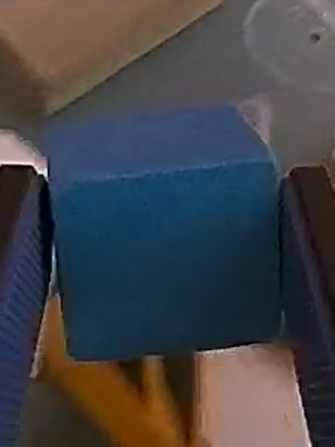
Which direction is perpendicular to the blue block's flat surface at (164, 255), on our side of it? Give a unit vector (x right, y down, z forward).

[0.01, 0.38, -0.92]

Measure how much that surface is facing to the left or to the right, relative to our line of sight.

0 degrees.

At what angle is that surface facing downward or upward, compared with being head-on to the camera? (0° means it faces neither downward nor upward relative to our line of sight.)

Down by 25 degrees.

